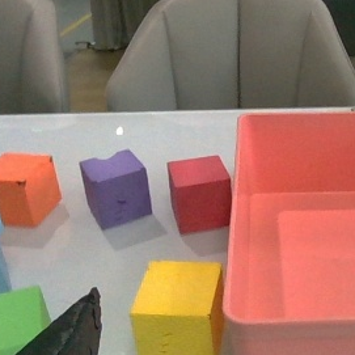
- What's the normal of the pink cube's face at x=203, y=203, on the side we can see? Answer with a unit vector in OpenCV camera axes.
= x=0.12, y=0.50, z=-0.86
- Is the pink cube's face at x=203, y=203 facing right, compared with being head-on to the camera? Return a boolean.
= true
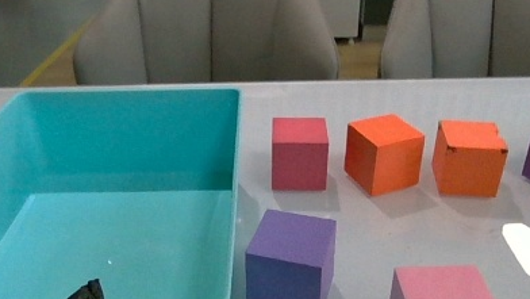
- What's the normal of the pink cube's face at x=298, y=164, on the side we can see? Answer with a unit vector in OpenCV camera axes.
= x=-0.02, y=0.49, z=-0.87
